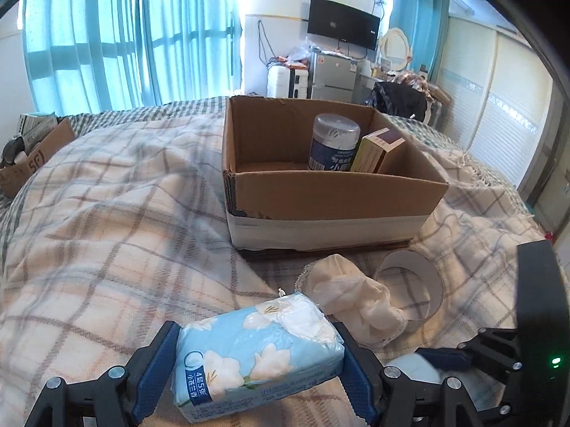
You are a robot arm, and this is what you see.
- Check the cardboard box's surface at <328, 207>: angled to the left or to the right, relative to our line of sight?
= right
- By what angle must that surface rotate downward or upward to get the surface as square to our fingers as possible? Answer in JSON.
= {"turn": "up", "degrees": 37}
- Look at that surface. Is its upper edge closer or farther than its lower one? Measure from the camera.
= closer
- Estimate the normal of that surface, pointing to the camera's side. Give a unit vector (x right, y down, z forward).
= (0.19, 0.65, -0.73)
